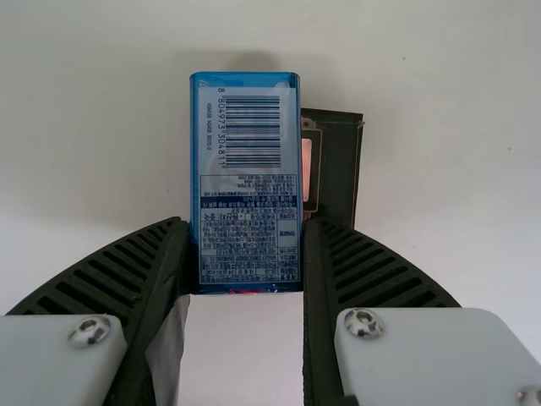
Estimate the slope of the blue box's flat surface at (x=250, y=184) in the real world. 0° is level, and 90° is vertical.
8 deg.

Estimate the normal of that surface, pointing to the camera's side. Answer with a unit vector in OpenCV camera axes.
x=0.05, y=0.02, z=-1.00

